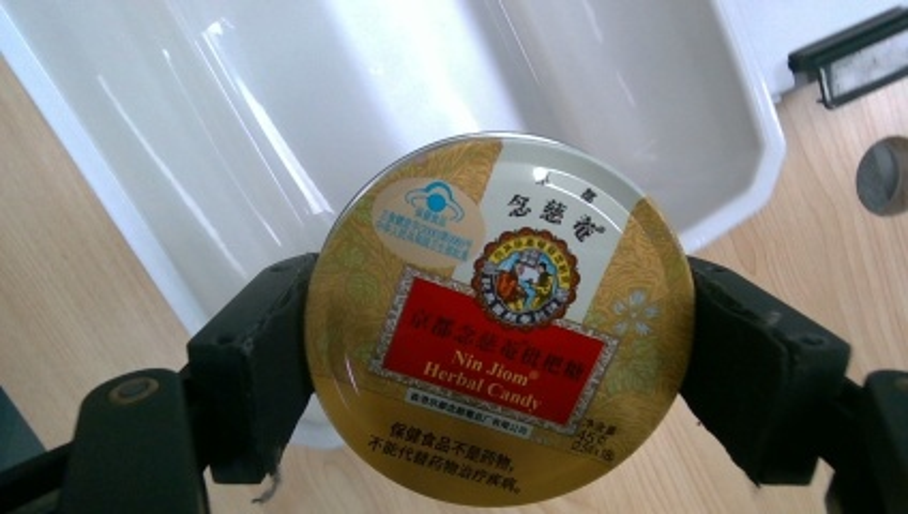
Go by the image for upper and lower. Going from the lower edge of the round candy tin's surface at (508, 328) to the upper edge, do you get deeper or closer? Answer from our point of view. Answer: Closer.
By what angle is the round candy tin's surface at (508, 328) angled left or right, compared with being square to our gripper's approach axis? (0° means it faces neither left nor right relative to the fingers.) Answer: 2° right.
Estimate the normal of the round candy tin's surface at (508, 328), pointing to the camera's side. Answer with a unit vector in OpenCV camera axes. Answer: (0.04, 0.21, -0.98)
